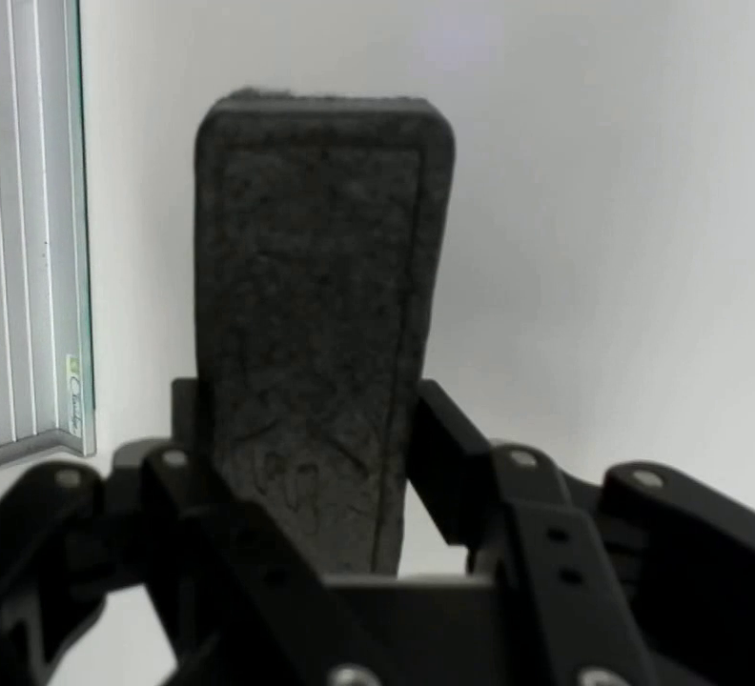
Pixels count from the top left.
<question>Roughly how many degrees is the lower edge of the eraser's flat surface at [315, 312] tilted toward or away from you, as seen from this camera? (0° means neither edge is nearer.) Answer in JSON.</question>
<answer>{"direction": "away", "degrees": 18}</answer>
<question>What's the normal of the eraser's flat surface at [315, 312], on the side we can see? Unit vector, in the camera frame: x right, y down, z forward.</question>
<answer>x=0.18, y=0.34, z=-0.92</answer>
